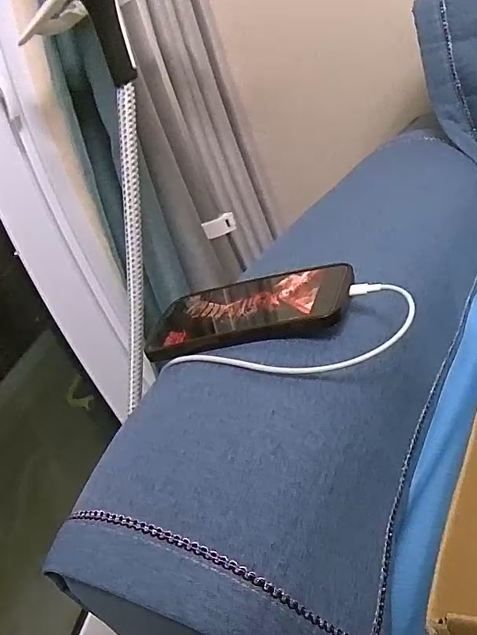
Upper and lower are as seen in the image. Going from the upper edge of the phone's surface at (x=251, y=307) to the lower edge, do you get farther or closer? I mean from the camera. closer
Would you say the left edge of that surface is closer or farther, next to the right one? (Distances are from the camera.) farther
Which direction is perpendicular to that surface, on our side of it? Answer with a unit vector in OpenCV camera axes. (-0.35, -0.81, -0.47)
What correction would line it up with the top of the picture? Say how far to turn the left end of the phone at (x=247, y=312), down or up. turn it 12° up
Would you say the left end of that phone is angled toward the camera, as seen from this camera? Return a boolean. false
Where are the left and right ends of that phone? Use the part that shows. (x=141, y=338) and (x=355, y=292)
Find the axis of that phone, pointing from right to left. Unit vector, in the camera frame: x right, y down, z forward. (-0.90, 0.16, 0.40)
